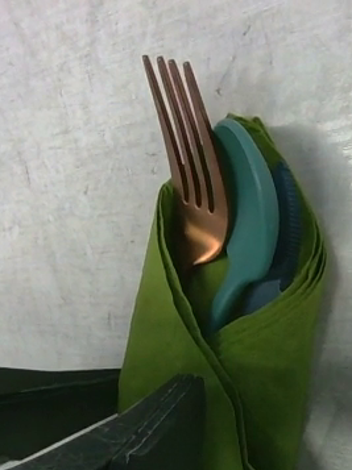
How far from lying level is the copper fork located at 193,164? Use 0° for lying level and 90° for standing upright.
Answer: 2°.
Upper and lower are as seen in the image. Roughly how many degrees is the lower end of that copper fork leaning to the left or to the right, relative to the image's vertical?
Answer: 11° to the right.
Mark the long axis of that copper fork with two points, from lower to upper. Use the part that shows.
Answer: 213,264 and 171,52
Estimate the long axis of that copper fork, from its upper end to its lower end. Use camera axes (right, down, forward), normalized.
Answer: x=0.19, y=0.98, z=0.02
